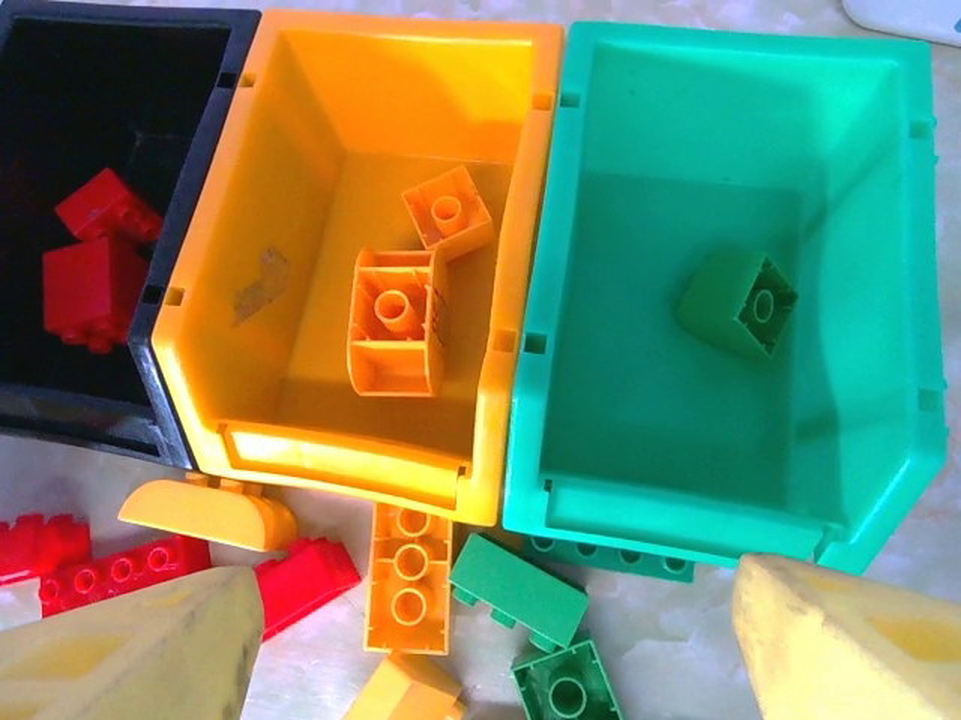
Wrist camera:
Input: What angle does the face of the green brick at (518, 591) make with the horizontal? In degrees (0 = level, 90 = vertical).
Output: 1°
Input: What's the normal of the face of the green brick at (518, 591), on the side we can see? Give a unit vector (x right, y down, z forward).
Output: (-0.13, -0.25, -0.96)
